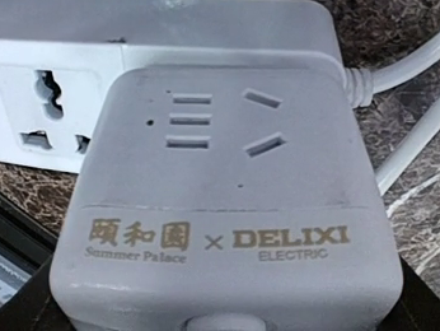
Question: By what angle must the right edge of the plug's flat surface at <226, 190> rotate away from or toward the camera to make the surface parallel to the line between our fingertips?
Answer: turn it 1° toward the camera

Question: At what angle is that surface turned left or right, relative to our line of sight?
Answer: 0°

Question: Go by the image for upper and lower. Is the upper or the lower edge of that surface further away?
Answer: the upper edge

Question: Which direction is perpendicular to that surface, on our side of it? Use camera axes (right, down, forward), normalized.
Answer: (-0.01, -0.67, -0.75)

